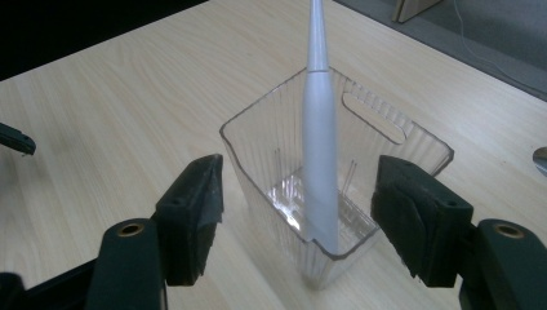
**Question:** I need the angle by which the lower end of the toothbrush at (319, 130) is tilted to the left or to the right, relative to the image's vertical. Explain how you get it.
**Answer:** Ends: lower (322, 253); upper (316, 0)
Result: to the right by 1 degree

